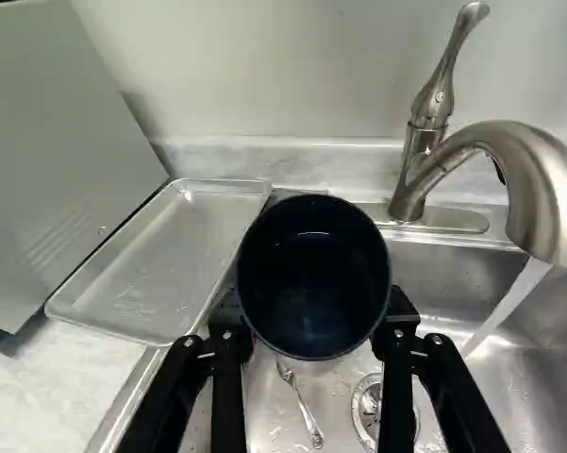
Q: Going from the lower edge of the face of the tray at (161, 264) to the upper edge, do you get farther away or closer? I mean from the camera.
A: Farther away.
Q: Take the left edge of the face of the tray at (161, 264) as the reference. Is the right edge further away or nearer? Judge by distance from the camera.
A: Nearer.
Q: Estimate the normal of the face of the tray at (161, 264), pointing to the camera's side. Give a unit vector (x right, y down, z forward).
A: [-0.15, -0.73, -0.67]
